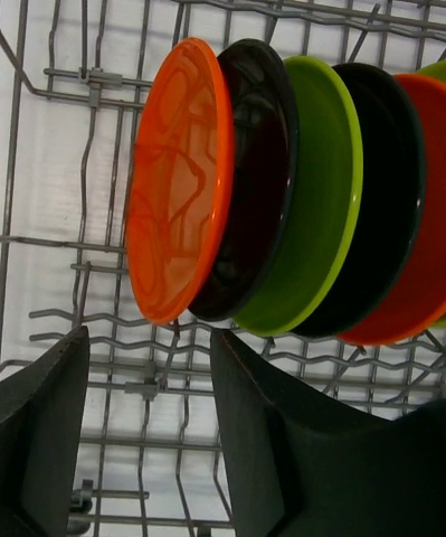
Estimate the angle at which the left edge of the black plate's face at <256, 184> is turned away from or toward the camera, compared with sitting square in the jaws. Away by 67°.
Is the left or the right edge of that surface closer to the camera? Right.
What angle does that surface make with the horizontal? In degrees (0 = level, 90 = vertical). 71°.
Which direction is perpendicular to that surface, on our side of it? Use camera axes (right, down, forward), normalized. [-0.85, -0.04, -0.53]
